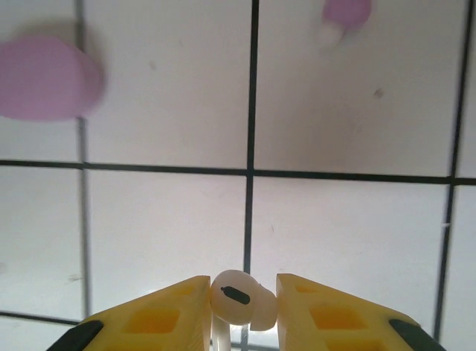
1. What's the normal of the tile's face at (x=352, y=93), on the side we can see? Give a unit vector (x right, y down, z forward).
[-0.16, 0.08, -0.98]
